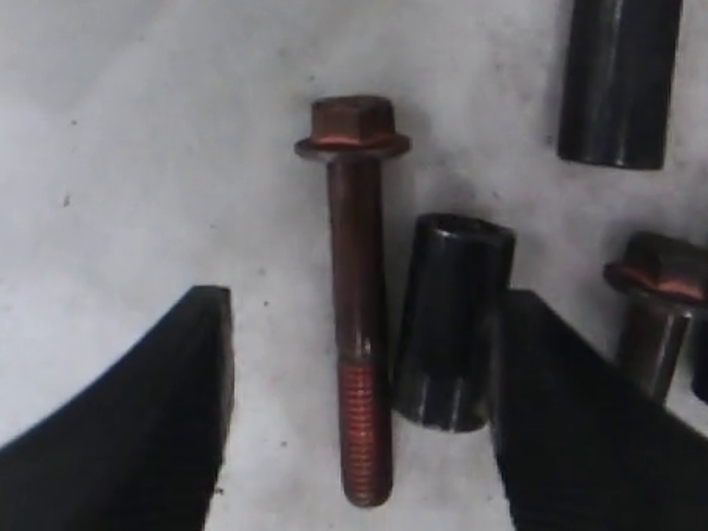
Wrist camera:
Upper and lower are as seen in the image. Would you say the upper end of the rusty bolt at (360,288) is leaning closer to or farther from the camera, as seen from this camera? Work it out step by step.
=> Ends: upper (351,96); lower (370,506)
Axis, lower to upper (right, down, forward): (-0.04, -0.94, -0.33)
Result: Closer
